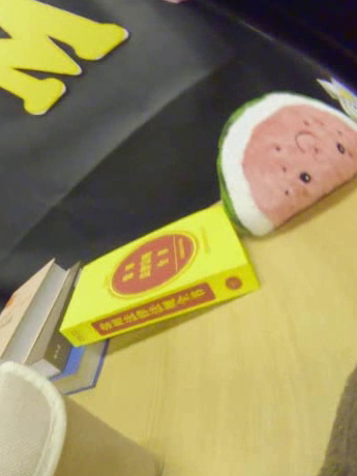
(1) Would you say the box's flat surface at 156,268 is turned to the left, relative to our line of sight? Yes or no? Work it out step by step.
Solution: Normal (right, down, forward): [-0.47, -0.77, -0.44]
Result: yes
